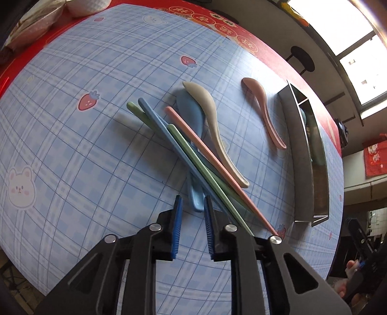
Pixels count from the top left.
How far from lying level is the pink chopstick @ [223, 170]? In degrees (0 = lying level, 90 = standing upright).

2 degrees

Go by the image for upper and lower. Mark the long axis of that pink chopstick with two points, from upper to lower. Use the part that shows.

[166, 107] and [276, 236]

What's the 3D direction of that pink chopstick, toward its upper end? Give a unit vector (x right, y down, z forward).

x=-0.67, y=-0.74, z=-0.07

